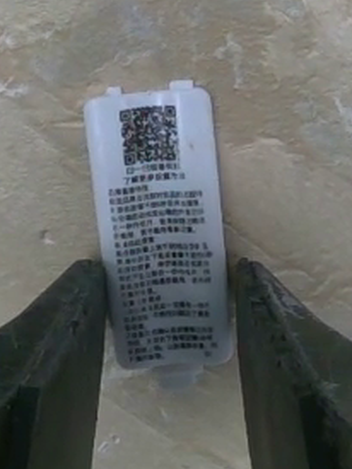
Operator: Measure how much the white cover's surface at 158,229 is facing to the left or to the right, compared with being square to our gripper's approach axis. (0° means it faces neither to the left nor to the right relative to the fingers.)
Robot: 3° to the left
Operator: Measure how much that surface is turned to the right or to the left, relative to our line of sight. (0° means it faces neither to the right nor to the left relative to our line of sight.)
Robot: 4° to the left
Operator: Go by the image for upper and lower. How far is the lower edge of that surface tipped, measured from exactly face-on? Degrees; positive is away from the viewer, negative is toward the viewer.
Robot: 18
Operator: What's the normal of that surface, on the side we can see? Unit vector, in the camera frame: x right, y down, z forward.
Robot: (-0.05, 0.32, -0.95)
